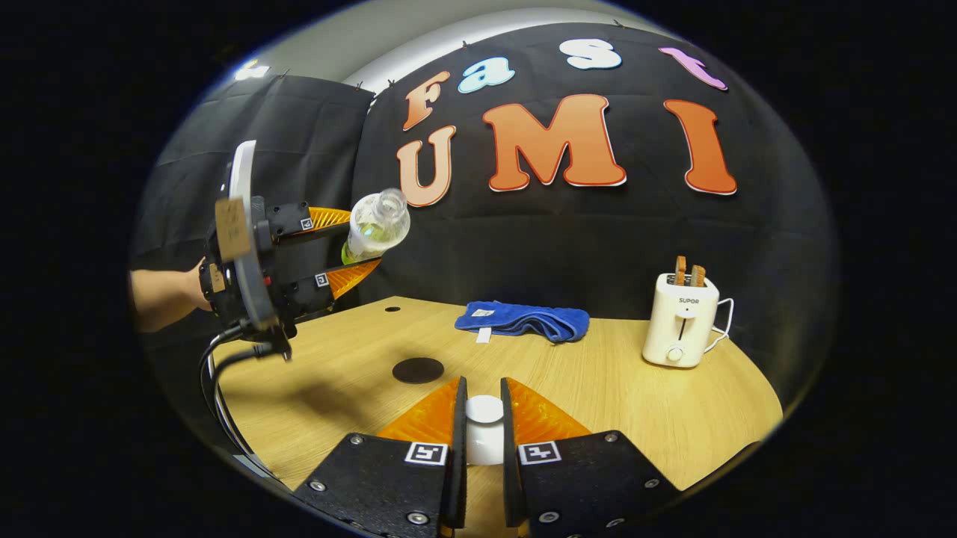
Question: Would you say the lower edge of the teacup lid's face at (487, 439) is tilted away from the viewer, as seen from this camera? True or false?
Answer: False.

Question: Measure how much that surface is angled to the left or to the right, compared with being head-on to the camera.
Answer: 7° left.

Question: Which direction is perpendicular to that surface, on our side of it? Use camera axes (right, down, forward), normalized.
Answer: (-0.11, -0.98, -0.18)

